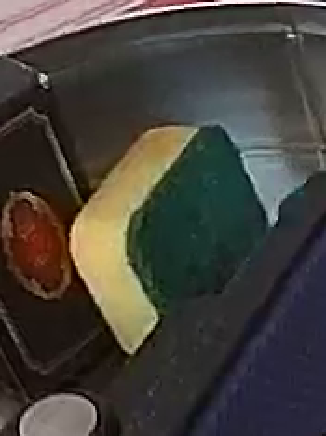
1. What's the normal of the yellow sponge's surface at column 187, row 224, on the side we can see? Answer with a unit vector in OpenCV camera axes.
(0.72, -0.11, -0.68)
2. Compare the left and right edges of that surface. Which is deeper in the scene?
the right edge
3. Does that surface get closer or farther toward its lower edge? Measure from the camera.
closer
